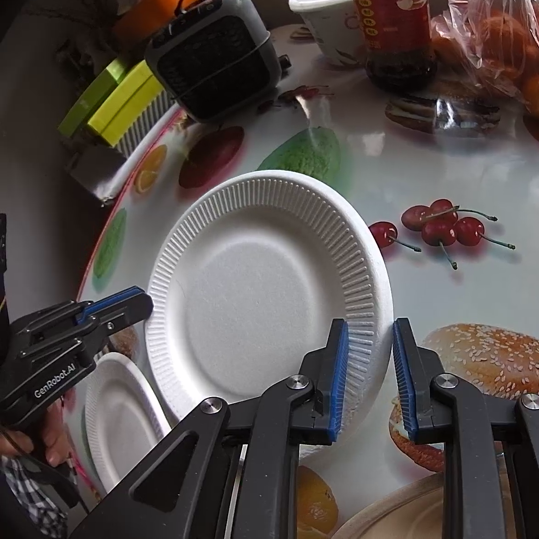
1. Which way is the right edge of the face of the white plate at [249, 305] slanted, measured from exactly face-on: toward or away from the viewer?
Toward.
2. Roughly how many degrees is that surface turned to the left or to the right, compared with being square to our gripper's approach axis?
Left by 14°.
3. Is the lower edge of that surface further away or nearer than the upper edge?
Nearer.
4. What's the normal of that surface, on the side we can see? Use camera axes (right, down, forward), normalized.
x=-0.51, y=-0.26, z=-0.82
